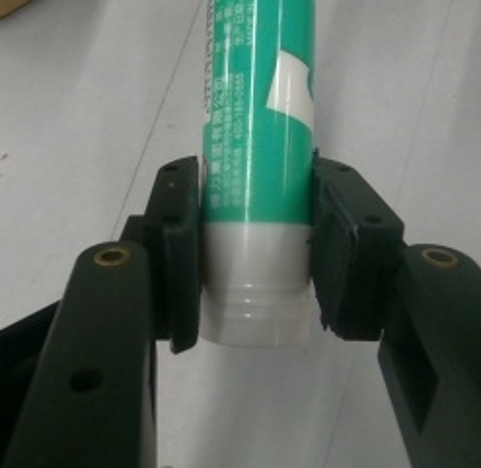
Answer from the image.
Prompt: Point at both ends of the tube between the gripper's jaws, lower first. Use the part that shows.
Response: (254, 346) and (261, 0)

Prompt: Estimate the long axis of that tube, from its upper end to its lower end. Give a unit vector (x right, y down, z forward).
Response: (-0.02, 1.00, 0.01)

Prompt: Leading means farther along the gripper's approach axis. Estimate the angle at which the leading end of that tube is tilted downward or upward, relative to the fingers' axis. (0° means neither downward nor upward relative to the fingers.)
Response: up by 73°

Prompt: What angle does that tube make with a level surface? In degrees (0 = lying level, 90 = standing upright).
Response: 10°

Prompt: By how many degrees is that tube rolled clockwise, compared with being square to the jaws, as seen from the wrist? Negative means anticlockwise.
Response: 1

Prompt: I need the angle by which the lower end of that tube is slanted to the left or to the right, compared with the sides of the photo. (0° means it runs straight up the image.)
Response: left by 1°

